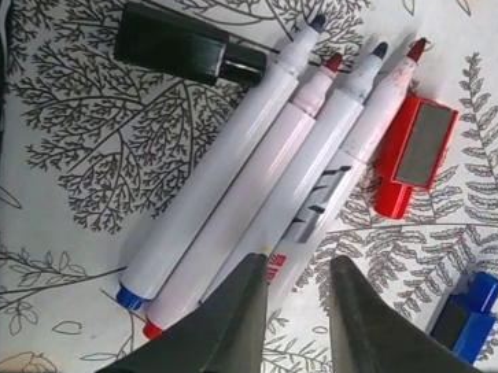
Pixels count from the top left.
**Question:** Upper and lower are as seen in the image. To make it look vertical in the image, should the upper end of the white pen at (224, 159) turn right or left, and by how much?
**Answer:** Turn it 34 degrees left.

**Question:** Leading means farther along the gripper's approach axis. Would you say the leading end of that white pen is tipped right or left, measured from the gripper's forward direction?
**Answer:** Right.

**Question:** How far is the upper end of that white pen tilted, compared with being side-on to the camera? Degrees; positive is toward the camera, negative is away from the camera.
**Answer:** 7

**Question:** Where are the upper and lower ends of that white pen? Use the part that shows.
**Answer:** (323, 15) and (123, 306)

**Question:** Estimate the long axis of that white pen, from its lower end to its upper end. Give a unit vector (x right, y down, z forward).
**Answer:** (0.56, -0.82, -0.12)

